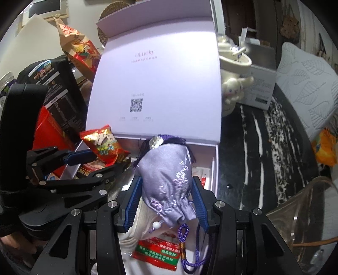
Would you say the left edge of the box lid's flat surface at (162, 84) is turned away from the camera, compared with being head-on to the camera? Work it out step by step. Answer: Normal (right, down, forward): (-0.29, -0.04, -0.96)
Result: yes
